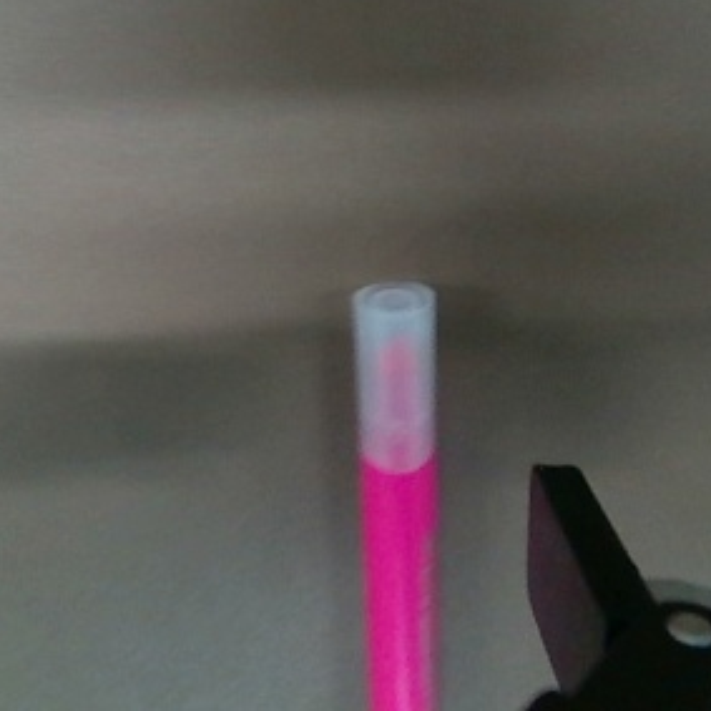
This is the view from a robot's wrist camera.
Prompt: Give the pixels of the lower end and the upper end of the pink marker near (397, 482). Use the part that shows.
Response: (405, 710) and (391, 282)

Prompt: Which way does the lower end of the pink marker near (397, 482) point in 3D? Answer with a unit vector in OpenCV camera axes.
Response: x=0.04, y=0.88, z=0.47

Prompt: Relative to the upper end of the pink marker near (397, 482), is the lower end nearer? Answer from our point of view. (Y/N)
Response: N

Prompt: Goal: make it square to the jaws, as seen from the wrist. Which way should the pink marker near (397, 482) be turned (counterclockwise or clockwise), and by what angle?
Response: Turn it clockwise by 2°

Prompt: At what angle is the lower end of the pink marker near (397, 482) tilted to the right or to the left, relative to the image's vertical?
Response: To the right by 2°

